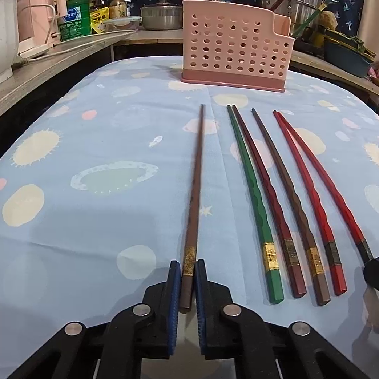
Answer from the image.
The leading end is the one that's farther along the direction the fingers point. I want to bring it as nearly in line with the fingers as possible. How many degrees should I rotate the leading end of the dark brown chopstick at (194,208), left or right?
Turn it left by 6°.
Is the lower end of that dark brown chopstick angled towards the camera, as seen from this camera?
Yes.
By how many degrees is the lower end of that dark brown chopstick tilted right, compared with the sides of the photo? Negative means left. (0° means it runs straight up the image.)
-5
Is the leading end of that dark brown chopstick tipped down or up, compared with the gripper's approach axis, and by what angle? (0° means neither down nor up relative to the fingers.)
Up by 35°.
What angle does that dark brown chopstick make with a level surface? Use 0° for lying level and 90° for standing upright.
1°.
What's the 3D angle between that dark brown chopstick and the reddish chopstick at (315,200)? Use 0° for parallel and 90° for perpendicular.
1°.
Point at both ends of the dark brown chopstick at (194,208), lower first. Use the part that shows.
(184,312) and (202,104)
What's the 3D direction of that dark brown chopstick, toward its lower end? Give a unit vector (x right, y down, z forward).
[-0.08, 0.71, -0.70]
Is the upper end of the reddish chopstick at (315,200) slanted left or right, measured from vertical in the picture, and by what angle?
Left by 20°.
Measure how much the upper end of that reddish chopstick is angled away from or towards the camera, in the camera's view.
Away by 45°.
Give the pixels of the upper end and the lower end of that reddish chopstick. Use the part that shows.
(274,110) and (341,294)
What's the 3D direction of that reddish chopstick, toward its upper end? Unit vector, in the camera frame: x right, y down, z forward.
[0.06, -0.72, 0.69]
